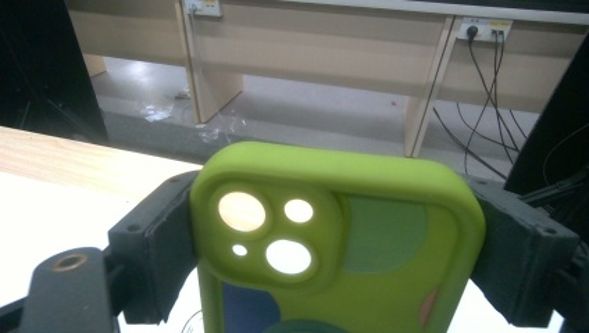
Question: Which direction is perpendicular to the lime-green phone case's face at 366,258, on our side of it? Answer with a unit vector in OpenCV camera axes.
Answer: x=-0.10, y=0.32, z=-0.94

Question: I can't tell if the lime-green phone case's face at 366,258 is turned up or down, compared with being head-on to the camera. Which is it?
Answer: down

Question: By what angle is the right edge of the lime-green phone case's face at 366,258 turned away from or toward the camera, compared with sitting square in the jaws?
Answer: toward by 6°

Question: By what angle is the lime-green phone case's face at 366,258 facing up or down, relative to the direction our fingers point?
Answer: down by 1°

